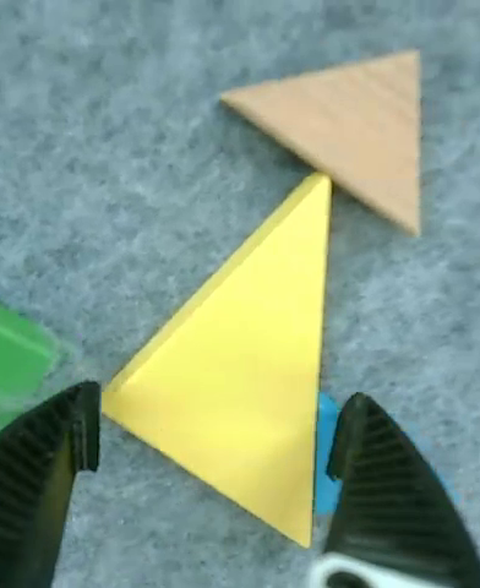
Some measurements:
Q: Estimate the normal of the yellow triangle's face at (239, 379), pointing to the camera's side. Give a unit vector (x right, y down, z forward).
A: x=0.14, y=0.38, z=-0.92
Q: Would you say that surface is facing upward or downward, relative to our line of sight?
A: Down.
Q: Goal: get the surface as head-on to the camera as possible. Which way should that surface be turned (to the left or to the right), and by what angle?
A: Turn it 9 degrees left.
